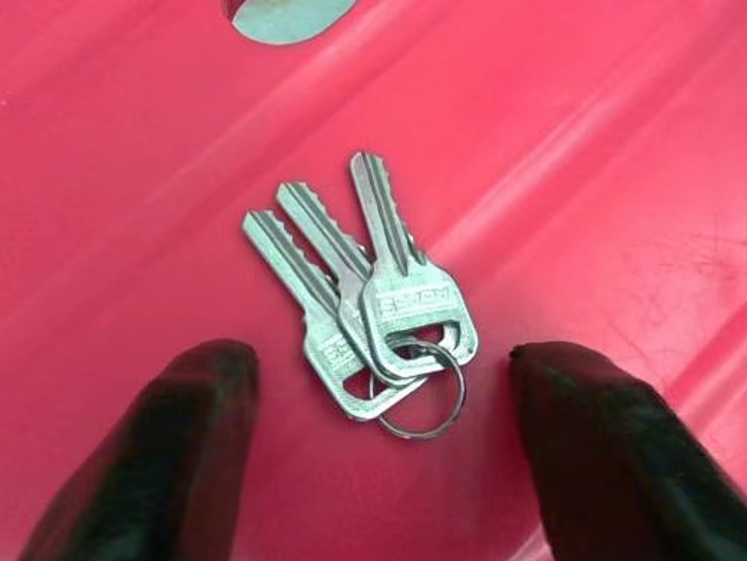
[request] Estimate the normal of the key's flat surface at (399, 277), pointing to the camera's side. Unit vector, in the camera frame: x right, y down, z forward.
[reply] [0.04, -0.39, -0.92]
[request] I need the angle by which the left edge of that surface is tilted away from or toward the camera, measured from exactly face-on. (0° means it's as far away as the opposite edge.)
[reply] toward the camera by 5°
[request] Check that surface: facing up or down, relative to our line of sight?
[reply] up
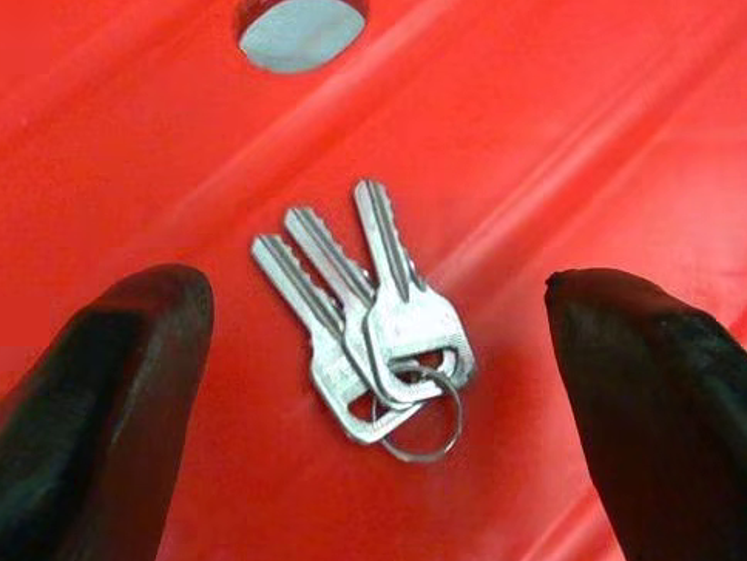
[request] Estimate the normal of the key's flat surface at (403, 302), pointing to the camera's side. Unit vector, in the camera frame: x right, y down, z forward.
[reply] [0.07, -0.38, -0.92]
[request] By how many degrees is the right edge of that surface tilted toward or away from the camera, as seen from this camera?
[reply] away from the camera by 7°
